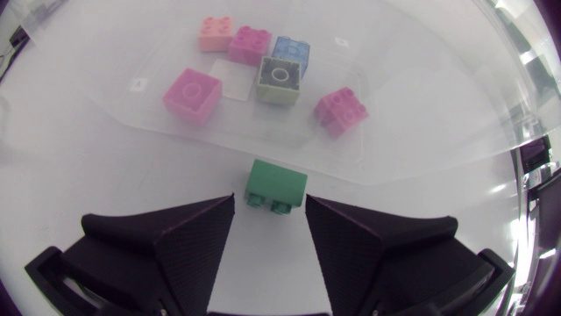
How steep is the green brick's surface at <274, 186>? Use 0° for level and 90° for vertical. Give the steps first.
Normal (right, down, forward): (0.19, -0.23, -0.95)
Up: (0.21, -0.31, -0.93)
Result: 5°
